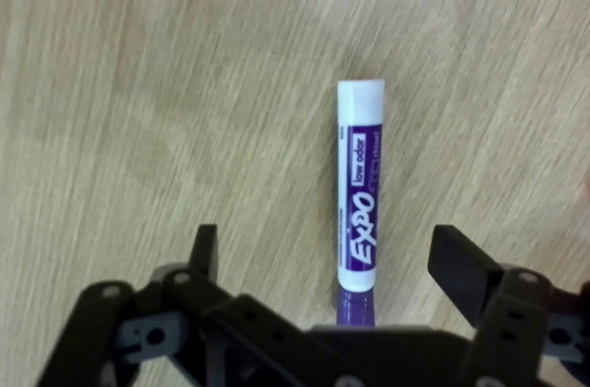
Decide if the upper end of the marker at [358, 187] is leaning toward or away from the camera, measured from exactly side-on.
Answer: toward
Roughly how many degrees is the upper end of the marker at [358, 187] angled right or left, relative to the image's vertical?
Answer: 1° right
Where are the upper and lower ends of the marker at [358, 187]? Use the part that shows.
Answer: [361, 79] and [356, 292]
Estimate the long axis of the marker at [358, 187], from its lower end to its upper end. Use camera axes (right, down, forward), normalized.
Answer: x=-0.03, y=-0.96, z=-0.29
